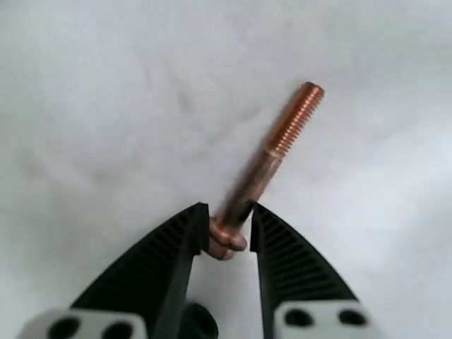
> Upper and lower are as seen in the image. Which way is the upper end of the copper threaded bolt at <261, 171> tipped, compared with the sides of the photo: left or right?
Right
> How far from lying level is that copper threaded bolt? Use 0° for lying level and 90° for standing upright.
0°
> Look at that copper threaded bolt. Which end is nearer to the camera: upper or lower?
Upper
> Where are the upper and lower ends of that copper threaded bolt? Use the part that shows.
<315, 84> and <210, 255>
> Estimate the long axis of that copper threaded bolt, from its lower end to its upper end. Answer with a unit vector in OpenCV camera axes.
(0.49, -0.84, -0.23)
